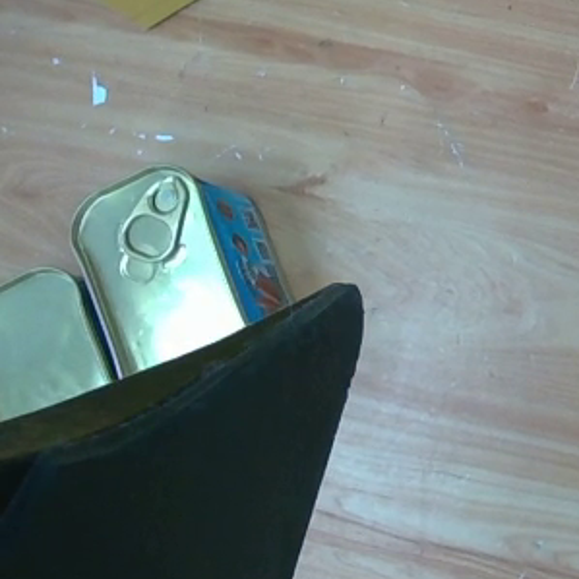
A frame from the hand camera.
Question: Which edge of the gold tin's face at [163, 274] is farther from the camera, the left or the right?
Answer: Left

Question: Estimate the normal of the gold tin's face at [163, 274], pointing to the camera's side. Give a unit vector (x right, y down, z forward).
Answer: (-0.47, -0.03, -0.88)

